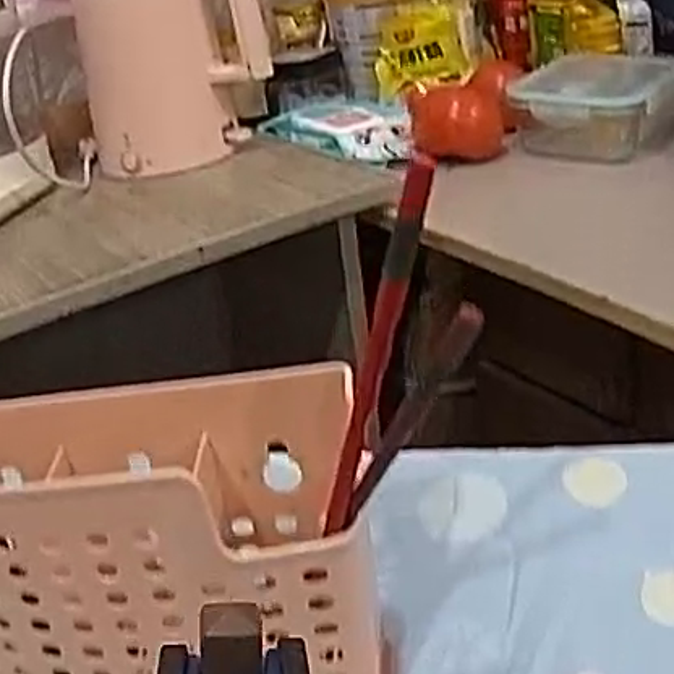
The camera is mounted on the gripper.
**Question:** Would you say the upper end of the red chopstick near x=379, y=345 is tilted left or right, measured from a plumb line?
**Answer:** Right.

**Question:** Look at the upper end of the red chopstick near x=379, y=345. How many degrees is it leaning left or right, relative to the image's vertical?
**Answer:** 14° right.

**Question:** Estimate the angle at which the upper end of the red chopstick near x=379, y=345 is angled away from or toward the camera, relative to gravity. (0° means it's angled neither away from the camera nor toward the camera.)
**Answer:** 2° away.

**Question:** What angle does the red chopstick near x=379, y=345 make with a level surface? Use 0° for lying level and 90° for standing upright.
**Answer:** 69°.

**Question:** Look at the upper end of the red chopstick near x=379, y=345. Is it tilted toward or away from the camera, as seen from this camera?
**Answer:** Toward.

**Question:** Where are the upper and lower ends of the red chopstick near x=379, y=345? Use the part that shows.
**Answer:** x=424, y=155 and x=330, y=535

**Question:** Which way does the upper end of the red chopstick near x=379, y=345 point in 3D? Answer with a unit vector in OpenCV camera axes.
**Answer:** x=0.20, y=-0.88, z=-0.42

